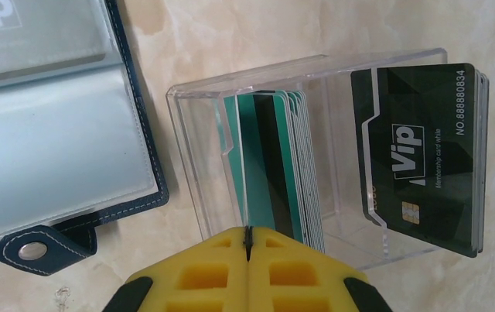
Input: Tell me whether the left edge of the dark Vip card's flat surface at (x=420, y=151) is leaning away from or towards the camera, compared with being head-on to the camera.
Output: away
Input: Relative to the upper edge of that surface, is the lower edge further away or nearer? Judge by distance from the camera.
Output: further away
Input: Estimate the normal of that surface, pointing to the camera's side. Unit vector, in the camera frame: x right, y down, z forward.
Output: (-0.74, 0.34, -0.58)
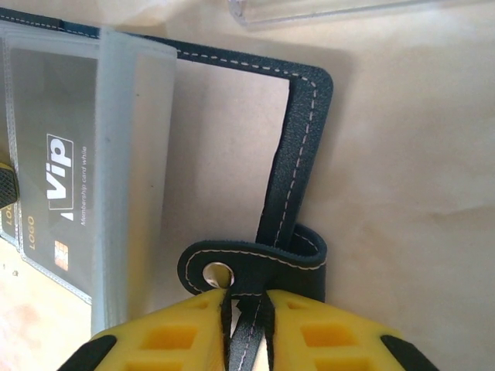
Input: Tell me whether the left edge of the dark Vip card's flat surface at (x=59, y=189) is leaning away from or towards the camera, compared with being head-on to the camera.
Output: away
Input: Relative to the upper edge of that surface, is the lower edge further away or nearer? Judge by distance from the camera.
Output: further away
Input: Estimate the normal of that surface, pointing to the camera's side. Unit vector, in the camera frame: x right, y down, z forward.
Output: (-0.50, 0.11, -0.86)
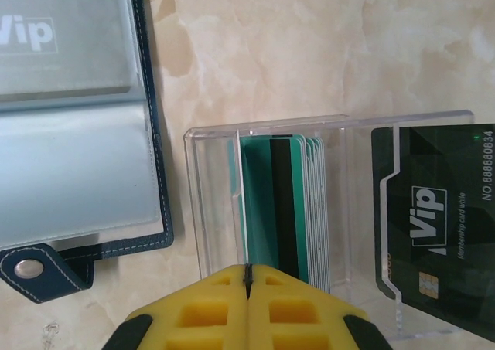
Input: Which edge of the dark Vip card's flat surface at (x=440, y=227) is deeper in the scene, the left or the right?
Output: left
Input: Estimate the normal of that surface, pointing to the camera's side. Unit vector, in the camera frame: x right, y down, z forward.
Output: (-0.79, 0.15, -0.60)
